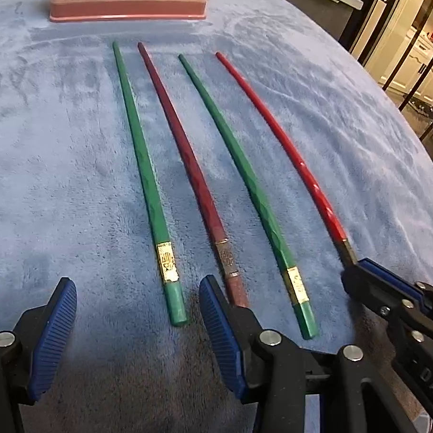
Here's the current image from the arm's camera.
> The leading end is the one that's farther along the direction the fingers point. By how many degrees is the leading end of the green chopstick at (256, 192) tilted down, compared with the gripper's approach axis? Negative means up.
-44
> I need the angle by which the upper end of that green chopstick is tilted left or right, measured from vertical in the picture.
25 degrees left
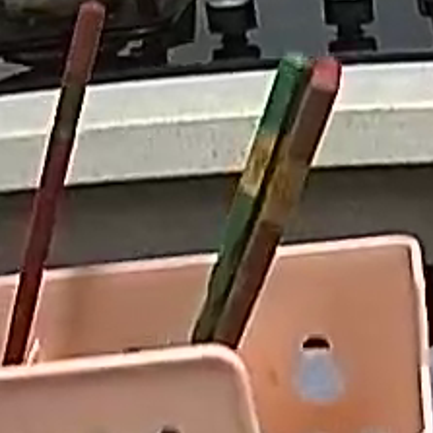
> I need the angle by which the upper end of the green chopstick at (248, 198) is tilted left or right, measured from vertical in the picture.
18 degrees right
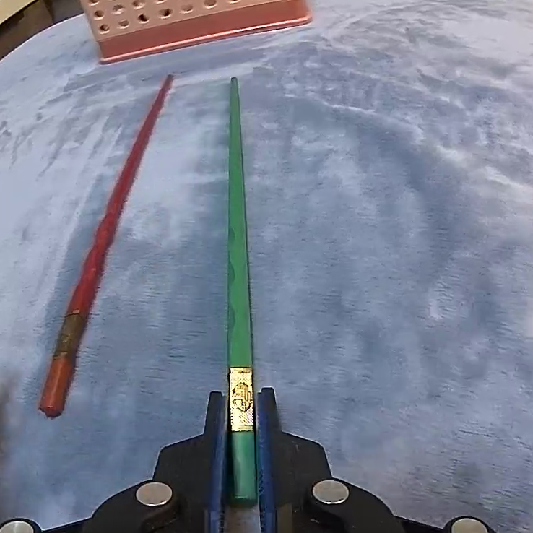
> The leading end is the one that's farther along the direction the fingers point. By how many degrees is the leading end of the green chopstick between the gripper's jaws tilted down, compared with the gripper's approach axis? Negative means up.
-36
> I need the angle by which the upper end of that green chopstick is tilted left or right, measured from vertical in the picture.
1 degree left
